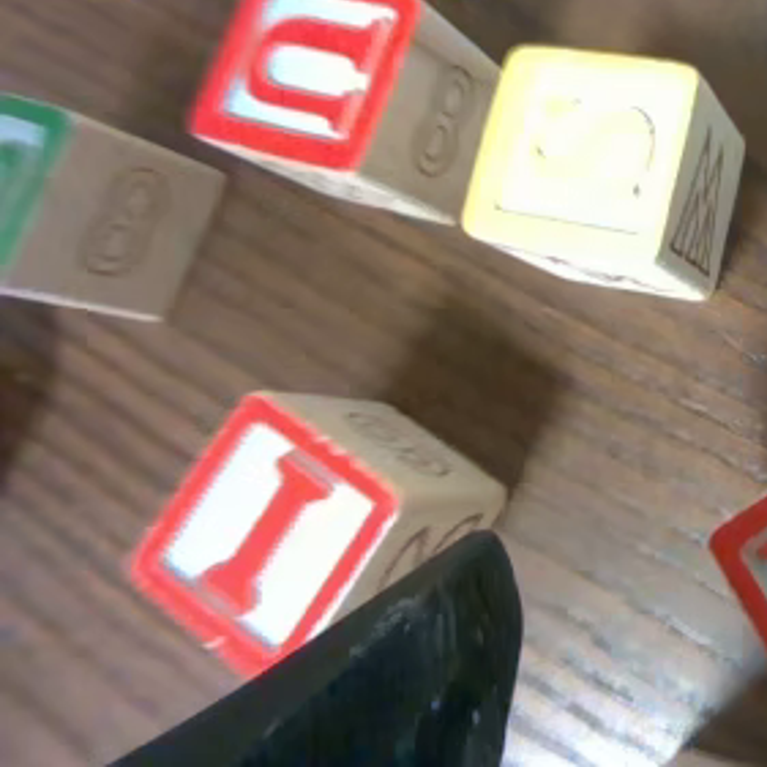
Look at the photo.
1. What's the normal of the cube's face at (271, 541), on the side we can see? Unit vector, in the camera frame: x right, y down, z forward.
(-0.56, -0.12, -0.82)
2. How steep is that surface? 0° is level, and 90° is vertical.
0 deg
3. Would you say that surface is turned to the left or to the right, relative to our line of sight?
Left
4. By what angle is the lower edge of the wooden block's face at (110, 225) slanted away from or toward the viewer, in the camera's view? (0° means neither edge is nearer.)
16 deg away
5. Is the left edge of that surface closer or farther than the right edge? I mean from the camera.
Closer
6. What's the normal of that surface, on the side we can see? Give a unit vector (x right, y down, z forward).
(0.76, 0.28, -0.58)
